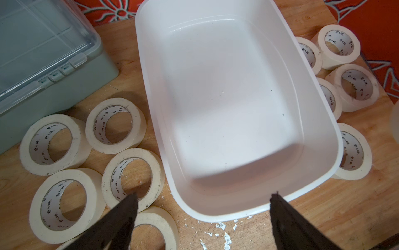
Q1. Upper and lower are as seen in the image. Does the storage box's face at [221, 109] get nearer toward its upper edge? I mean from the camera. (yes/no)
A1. no

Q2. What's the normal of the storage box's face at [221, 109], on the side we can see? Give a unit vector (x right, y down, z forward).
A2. (0.03, -0.24, -0.97)

